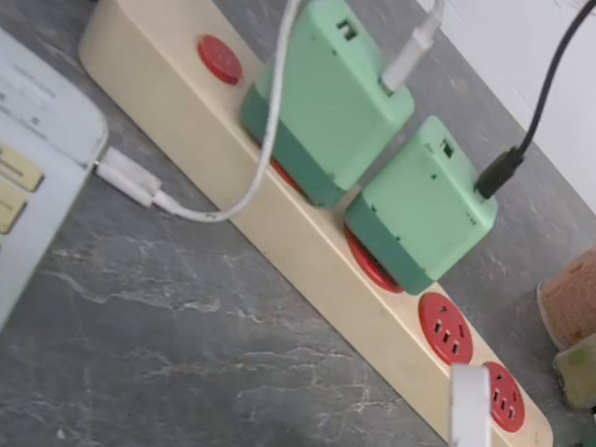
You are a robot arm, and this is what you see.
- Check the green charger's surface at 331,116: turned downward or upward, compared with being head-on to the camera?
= Downward.
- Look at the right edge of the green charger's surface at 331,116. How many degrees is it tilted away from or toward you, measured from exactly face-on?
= Toward me by 21°.
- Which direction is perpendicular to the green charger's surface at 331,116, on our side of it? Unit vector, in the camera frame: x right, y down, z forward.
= [-0.38, 0.42, -0.82]
